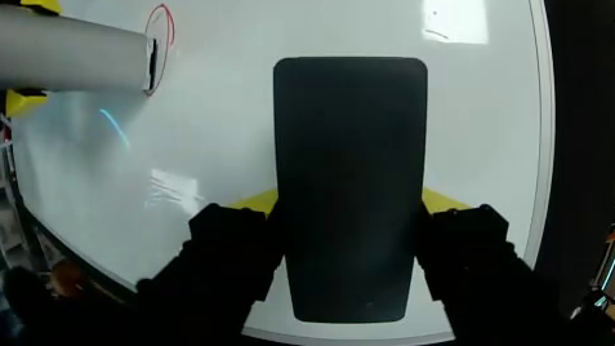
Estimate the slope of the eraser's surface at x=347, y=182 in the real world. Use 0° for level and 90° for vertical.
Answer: 5 deg
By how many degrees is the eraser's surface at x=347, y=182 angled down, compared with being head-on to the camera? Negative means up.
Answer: 20
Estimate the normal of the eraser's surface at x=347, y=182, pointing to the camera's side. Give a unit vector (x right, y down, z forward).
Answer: (-0.13, 0.31, -0.94)
